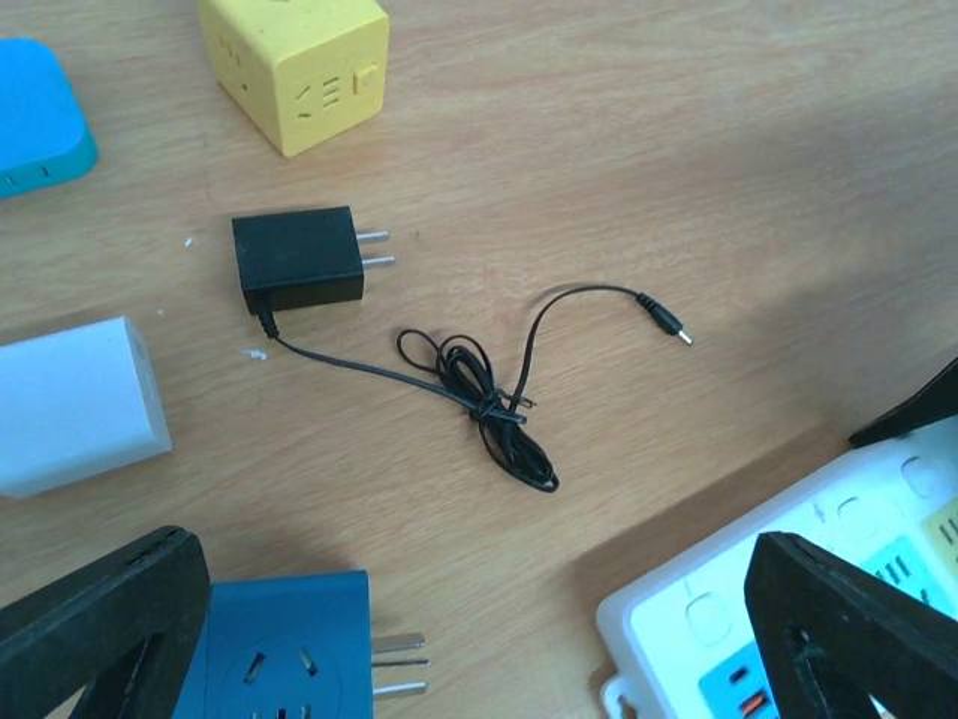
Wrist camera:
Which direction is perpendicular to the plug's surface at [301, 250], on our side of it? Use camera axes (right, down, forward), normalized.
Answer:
[0.22, -0.33, -0.92]
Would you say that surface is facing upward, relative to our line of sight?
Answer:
Yes
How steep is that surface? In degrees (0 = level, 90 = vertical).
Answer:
1°
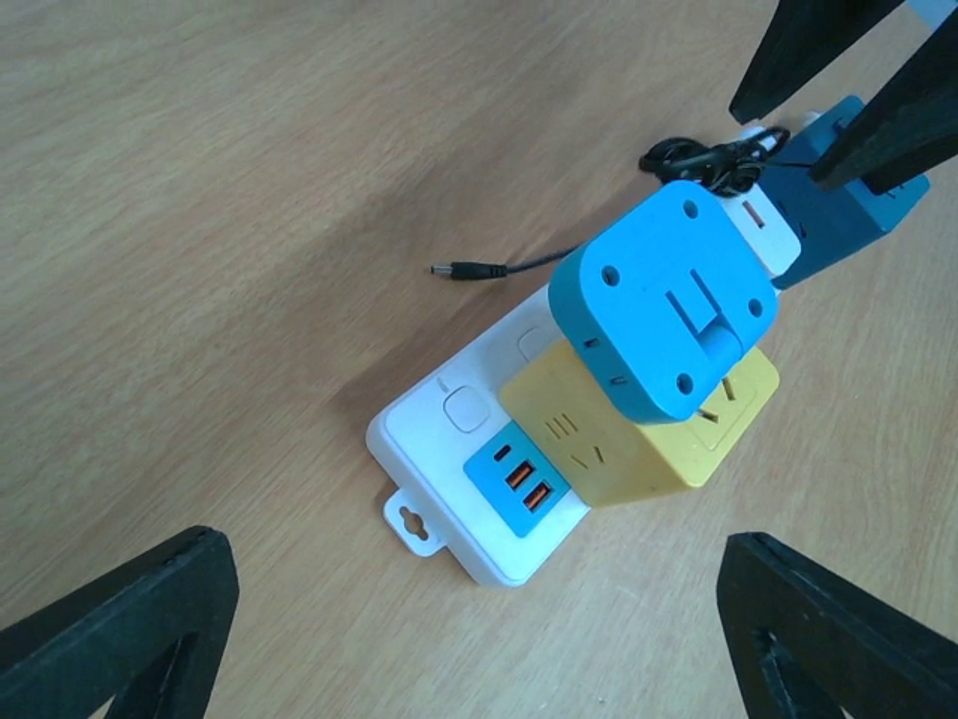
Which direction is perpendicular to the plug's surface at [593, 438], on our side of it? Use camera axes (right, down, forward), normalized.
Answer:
[-0.69, 0.55, -0.48]
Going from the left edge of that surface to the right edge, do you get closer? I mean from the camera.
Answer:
Yes
